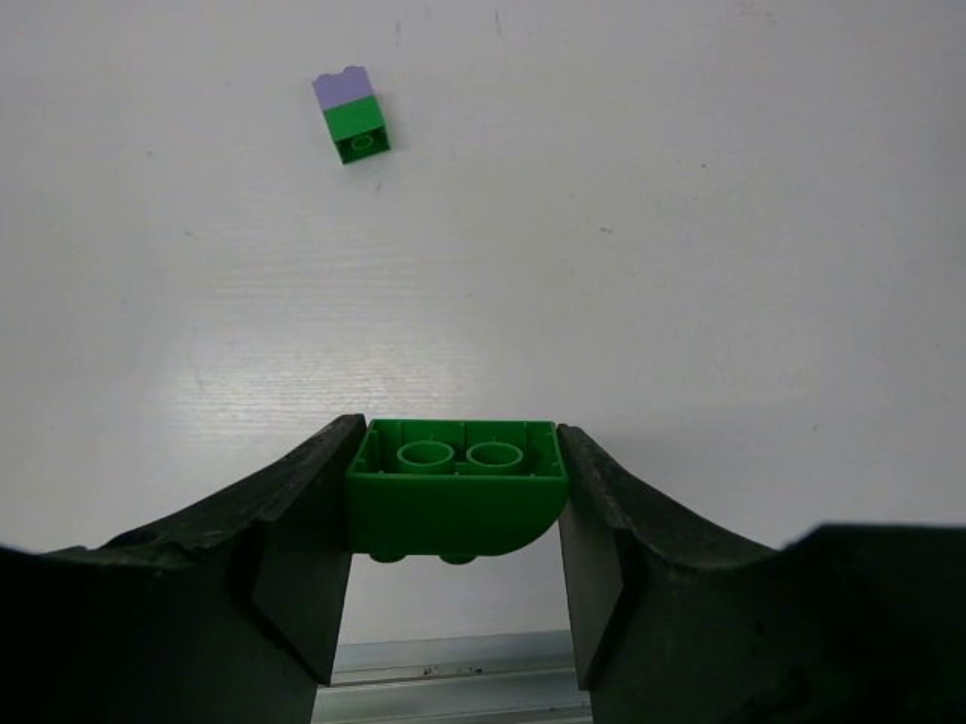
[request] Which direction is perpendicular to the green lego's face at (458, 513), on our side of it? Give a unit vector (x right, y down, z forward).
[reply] (-0.04, 0.36, -0.93)
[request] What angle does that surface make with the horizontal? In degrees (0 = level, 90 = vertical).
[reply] 27°
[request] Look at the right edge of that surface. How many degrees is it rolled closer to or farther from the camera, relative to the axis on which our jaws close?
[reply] closer by 2°
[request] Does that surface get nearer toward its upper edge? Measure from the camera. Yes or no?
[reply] yes
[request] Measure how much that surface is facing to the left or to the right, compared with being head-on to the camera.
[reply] left by 5°
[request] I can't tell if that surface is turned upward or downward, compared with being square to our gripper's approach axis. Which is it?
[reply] up
